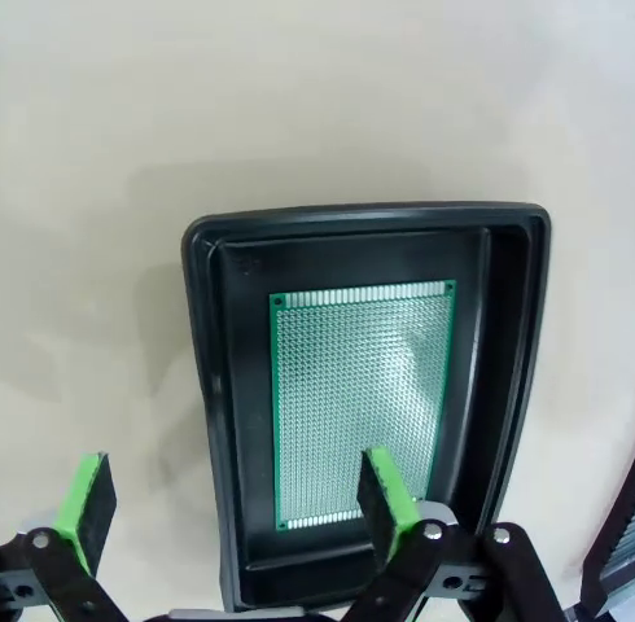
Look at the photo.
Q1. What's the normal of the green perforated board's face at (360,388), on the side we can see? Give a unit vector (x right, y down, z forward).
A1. (0.26, 0.31, -0.91)

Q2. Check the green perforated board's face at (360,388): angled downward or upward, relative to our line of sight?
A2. Down.

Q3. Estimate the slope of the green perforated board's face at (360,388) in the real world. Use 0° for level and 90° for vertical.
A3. 0°.

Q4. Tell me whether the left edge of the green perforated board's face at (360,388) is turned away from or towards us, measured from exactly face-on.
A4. Towards.

